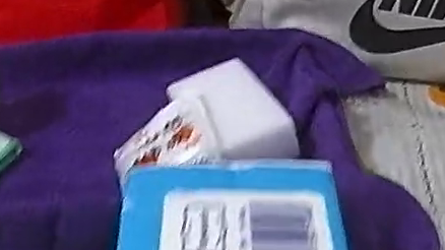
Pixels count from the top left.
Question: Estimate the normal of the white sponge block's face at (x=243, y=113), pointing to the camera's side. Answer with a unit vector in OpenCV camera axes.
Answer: x=-0.16, y=-0.79, z=-0.59

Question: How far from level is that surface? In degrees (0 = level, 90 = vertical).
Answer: 10 degrees

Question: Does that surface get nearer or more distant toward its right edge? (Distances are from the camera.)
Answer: nearer

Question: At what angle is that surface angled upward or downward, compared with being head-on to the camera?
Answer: 54 degrees upward

